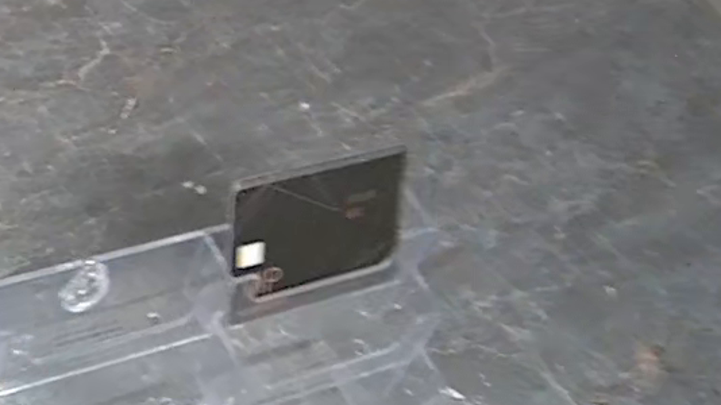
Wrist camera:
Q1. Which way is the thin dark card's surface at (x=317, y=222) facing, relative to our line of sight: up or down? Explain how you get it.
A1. Normal (right, down, forward): (0.71, 0.18, -0.68)
Result: Down

